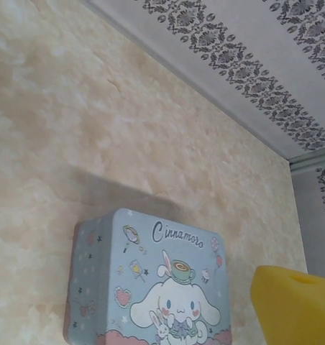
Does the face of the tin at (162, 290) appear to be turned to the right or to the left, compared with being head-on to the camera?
Right.
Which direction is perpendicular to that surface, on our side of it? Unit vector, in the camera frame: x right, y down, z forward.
x=0.72, y=-0.28, z=-0.63
